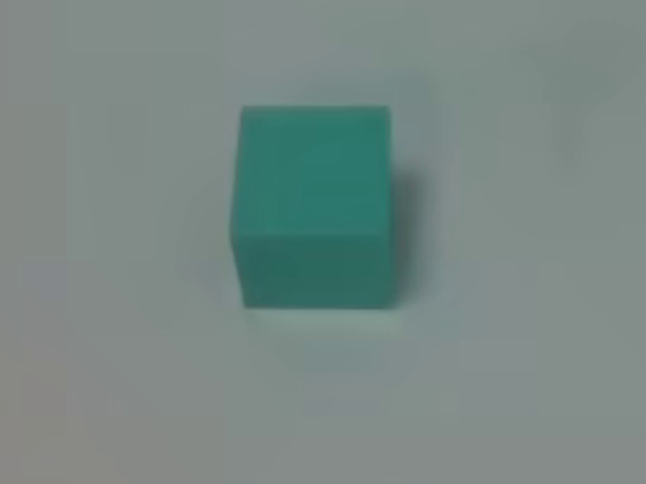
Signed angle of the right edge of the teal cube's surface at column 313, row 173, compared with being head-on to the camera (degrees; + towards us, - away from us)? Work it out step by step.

Normal (right, down, forward): (-0.03, -0.51, -0.86)
Result: 3

